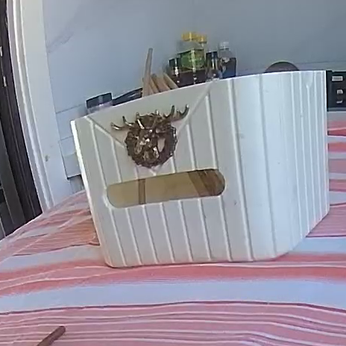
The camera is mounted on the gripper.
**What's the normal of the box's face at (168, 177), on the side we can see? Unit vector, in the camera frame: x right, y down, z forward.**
[-0.52, 0.26, -0.81]

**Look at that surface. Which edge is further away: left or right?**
left

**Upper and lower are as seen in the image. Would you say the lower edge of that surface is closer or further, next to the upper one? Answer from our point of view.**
further

